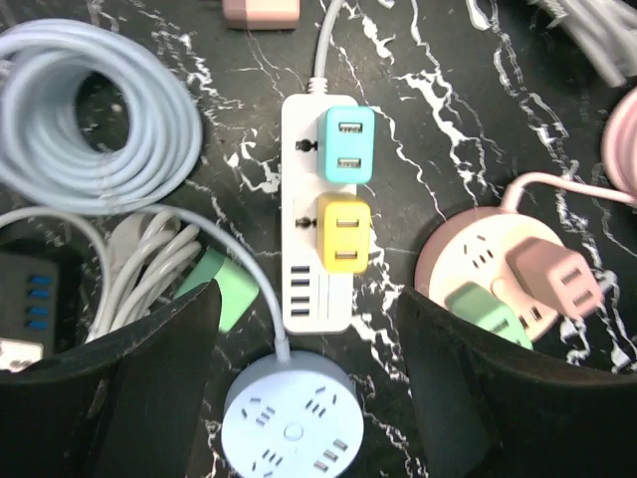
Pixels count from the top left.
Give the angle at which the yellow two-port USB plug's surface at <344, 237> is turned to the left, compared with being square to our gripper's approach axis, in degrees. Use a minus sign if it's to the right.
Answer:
-6
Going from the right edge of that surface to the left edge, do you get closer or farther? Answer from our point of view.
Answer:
closer
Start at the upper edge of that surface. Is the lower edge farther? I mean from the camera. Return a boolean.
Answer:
true
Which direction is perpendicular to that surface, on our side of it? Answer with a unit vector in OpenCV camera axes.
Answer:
(0.09, 0.22, -0.97)
